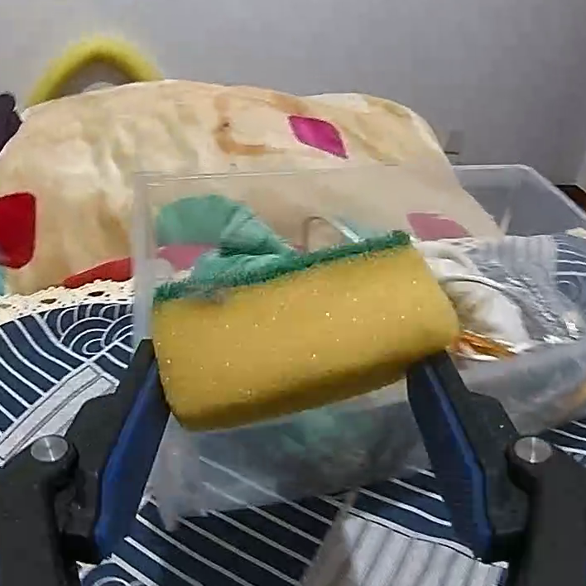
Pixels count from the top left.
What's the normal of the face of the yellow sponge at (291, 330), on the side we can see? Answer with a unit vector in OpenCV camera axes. x=-0.04, y=-0.27, z=-0.96
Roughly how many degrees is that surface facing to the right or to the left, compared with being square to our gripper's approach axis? to the left by 4°
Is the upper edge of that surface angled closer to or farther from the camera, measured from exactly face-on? farther from the camera
